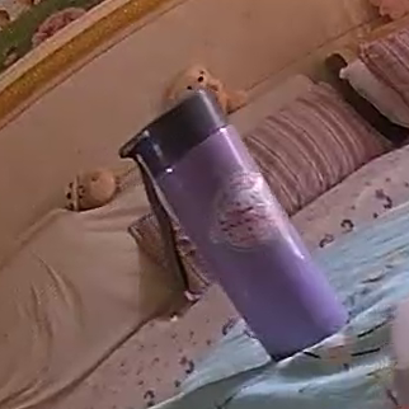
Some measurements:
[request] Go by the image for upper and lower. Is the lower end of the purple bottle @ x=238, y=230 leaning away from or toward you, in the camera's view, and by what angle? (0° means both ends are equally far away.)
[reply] 4° away from me
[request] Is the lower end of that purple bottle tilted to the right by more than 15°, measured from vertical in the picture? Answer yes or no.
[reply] Yes
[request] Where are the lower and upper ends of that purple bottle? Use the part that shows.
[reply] x=317, y=348 and x=165, y=109
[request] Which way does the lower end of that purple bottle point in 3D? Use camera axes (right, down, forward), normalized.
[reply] x=0.57, y=0.82, z=0.01
